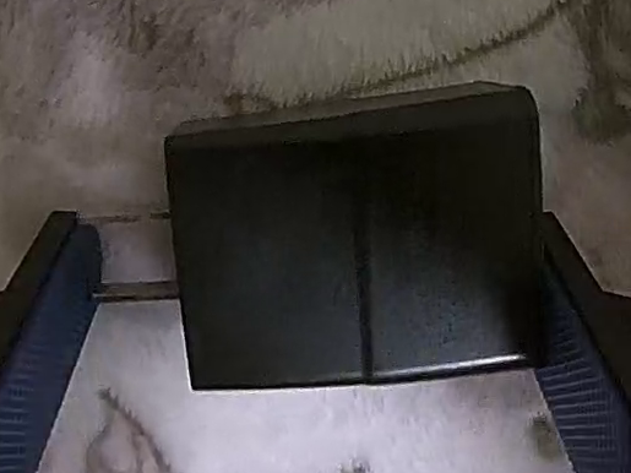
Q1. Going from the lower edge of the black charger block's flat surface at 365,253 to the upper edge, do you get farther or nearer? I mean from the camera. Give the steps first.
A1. Normal (right, down, forward): (0.01, 0.33, -0.94)
Result: nearer

